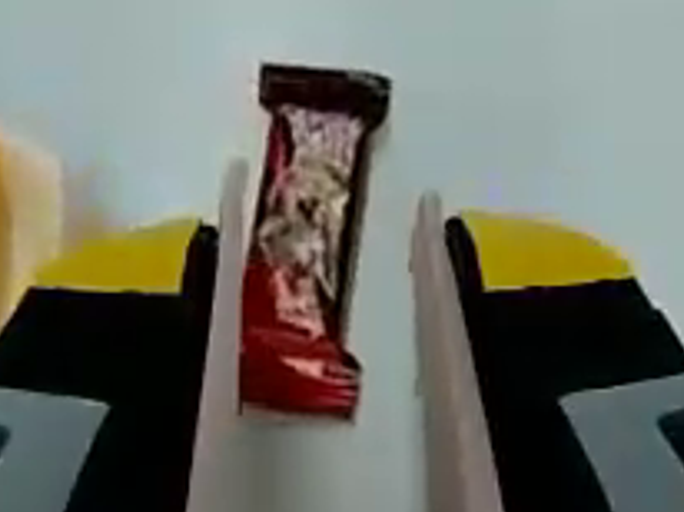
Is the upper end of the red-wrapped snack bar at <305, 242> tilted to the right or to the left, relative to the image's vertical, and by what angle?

6° right

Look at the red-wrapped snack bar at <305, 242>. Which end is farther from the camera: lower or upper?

upper

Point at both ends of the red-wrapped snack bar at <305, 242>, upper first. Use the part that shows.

<322, 69> and <286, 413>

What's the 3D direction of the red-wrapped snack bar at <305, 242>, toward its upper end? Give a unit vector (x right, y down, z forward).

x=0.07, y=-0.96, z=0.27

